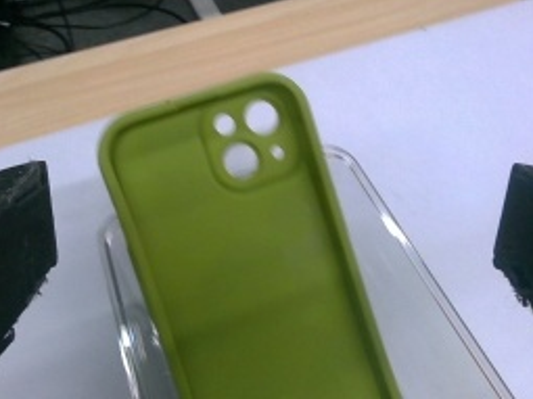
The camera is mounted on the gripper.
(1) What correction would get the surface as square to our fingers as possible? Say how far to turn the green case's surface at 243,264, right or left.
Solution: turn it 10° left
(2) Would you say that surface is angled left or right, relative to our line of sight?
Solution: right
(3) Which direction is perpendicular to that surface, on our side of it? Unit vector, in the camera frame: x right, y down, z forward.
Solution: [0.23, 0.03, -0.97]
